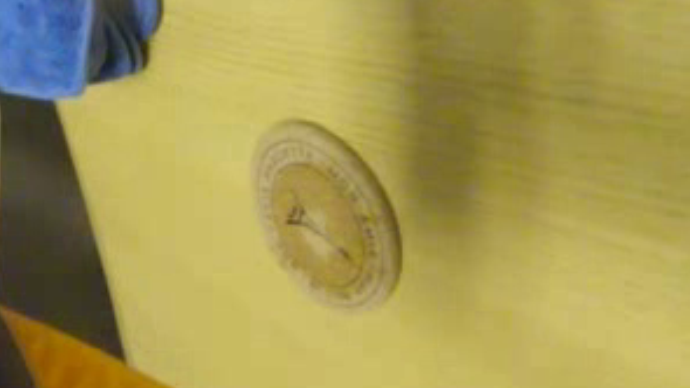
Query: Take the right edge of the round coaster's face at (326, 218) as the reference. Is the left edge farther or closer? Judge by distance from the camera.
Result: Farther.
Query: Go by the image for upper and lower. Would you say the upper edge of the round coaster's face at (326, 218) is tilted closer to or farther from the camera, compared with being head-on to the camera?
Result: Closer to the camera.
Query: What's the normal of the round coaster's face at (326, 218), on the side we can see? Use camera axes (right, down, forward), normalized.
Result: [-0.70, 0.46, -0.54]
